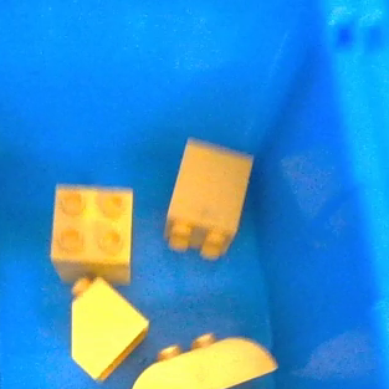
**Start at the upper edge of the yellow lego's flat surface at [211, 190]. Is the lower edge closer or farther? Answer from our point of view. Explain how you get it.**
Normal (right, down, forward): [0.10, -0.39, -0.91]
Result: Closer.

